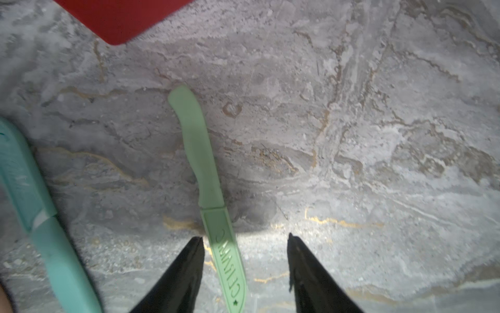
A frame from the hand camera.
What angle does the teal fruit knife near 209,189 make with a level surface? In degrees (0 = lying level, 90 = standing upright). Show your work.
Ends: lower 240,312; upper 182,85
Axis, upper to lower (right, down, forward): x=0.26, y=0.96, z=0.07
Up: x=0.10, y=0.06, z=-0.99
Result: 1°
